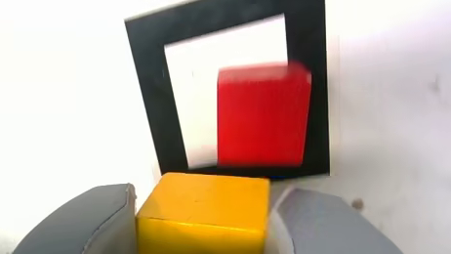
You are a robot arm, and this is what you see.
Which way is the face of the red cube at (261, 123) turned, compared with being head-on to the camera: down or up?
Down
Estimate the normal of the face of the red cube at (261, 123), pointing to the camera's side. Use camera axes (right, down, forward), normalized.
x=0.00, y=0.27, z=-0.96
